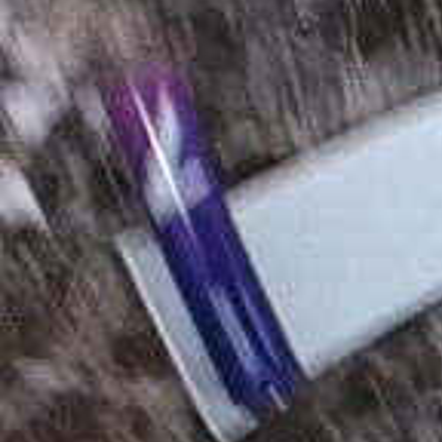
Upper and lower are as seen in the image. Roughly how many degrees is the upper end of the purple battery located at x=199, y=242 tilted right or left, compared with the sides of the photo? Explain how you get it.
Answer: Ends: upper x=136, y=70; lower x=273, y=407
Result: left by 22°
